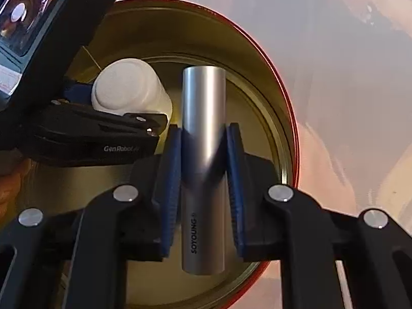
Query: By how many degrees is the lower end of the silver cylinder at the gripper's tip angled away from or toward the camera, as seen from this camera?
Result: Away by 5°
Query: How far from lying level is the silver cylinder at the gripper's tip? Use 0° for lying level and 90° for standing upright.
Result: 19°
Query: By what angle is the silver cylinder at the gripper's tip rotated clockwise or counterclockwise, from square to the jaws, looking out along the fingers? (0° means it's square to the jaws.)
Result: Counterclockwise by 1°
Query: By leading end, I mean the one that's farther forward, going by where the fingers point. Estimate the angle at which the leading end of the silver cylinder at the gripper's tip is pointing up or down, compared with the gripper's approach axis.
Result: Up by 59°
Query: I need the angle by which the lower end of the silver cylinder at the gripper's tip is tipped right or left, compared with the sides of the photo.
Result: Right by 1°
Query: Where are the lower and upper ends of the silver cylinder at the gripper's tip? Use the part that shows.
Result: (206, 274) and (204, 66)
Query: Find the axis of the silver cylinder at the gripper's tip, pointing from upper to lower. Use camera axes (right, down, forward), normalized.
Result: [0.01, 1.00, 0.03]
